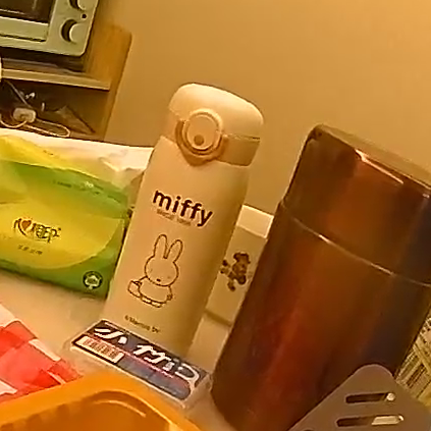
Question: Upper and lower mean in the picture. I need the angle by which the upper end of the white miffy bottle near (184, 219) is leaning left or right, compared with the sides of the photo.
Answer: 17° right.

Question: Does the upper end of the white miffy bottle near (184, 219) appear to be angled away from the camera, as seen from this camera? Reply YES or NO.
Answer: NO

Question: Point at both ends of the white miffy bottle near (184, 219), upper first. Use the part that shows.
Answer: (222, 87) and (143, 350)

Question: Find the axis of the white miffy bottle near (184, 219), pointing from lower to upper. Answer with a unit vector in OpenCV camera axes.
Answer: [0.31, -0.91, -0.26]

